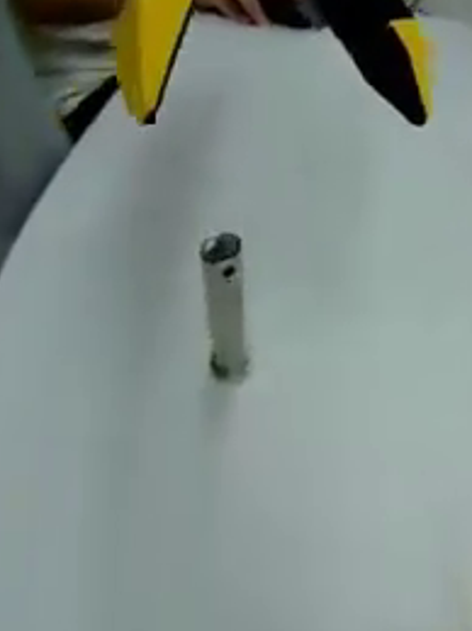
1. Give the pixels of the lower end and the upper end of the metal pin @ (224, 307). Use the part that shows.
(233, 381) and (220, 233)
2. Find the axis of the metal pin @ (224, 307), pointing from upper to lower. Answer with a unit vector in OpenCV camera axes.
x=0.06, y=0.63, z=0.77
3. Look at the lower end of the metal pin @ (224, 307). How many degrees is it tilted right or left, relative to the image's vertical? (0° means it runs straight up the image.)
5 degrees right
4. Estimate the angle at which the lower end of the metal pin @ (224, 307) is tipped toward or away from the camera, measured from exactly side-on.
51 degrees away from the camera
